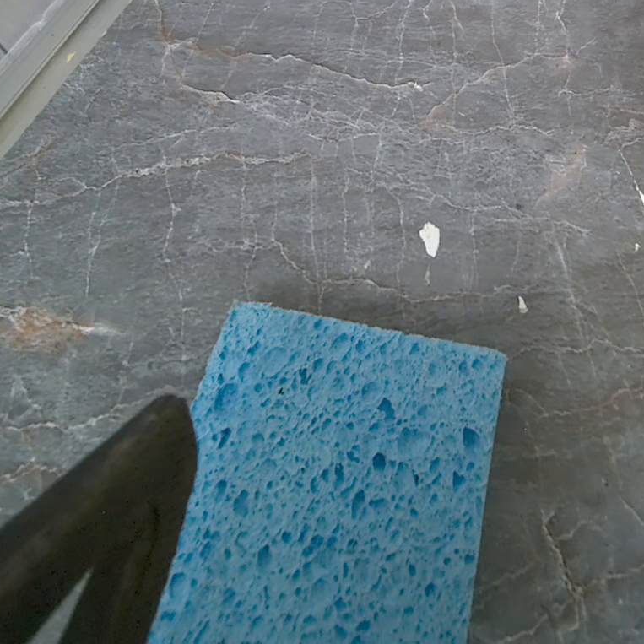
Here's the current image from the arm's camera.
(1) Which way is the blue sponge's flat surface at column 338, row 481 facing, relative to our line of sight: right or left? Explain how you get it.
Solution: Normal (right, down, forward): (-0.20, -0.30, -0.93)
Result: left
